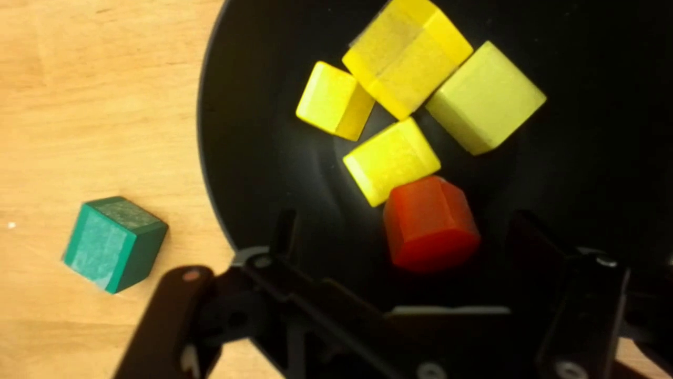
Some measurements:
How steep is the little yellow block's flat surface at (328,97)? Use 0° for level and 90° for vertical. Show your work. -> Normal (right, down, forward): x=-0.12, y=0.22, z=-0.97
Up: x=-0.22, y=0.13, z=-0.97
Result: 8°
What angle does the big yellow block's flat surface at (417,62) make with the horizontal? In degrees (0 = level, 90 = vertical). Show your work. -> Normal (right, down, forward): x=0.03, y=0.31, z=-0.95
Up: x=-0.22, y=0.13, z=-0.97
Result: 18°
